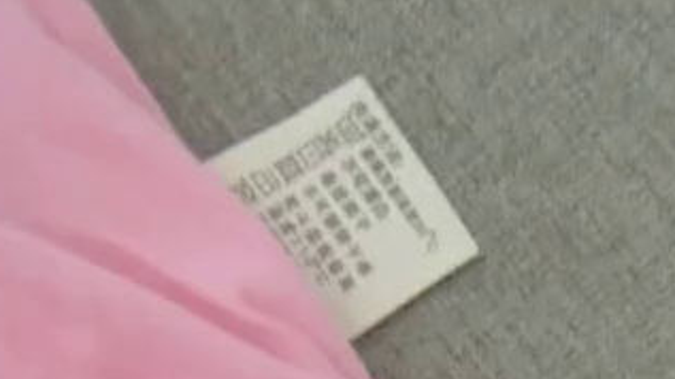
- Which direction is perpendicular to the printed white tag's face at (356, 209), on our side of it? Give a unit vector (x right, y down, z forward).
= (0.03, -0.41, -0.91)
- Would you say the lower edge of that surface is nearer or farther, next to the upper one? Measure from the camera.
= Nearer.
